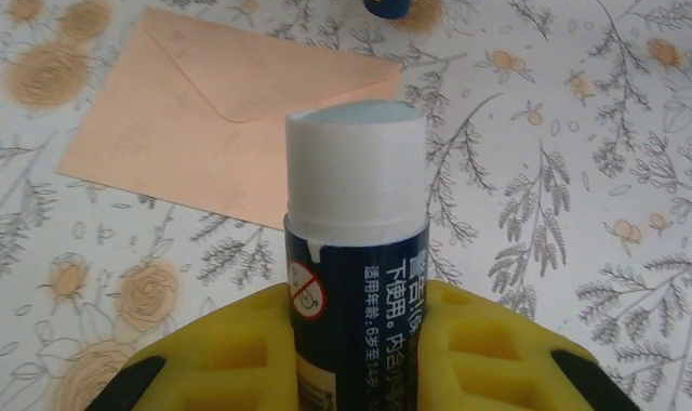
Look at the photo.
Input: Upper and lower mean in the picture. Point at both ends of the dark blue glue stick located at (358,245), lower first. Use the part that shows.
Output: (354,410) and (361,101)
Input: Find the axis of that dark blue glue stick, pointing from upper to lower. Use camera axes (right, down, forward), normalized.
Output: [-0.02, 0.96, 0.27]
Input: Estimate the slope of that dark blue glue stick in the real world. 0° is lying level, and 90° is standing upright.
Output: 33 deg
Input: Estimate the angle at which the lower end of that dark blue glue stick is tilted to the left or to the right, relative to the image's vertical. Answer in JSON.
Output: {"direction": "left", "degrees": 1}
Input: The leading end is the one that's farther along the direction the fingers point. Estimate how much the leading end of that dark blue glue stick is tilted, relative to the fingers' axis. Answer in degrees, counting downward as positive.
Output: -73
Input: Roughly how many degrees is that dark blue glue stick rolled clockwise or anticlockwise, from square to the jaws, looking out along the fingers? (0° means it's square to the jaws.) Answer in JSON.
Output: {"direction": "clockwise", "degrees": 2}
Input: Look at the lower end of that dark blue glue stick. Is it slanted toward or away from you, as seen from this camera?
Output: away
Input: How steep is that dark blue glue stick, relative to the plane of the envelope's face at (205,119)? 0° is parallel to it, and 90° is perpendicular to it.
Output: 33 deg
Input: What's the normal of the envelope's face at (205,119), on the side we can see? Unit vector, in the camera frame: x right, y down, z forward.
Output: [0.03, -0.29, -0.96]
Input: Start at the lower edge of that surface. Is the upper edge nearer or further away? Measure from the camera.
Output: further away
